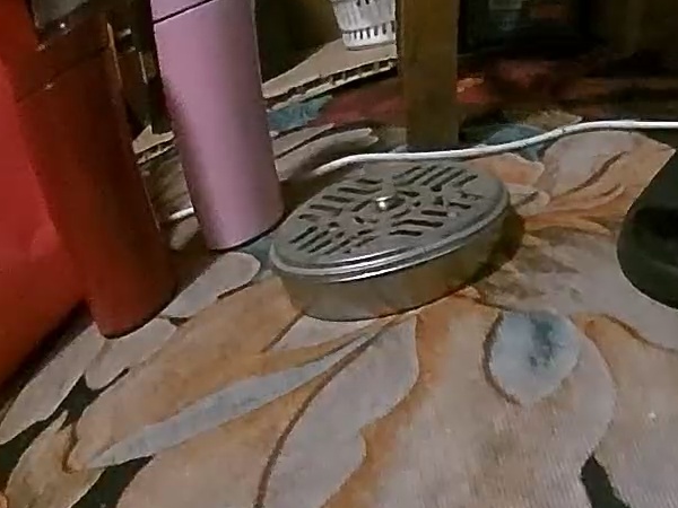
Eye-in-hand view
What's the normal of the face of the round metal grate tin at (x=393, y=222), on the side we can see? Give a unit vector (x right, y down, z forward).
[-0.24, -0.86, -0.45]
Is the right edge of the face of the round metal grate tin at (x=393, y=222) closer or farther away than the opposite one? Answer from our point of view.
Closer.
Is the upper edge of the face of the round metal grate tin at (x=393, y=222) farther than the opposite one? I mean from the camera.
Yep.
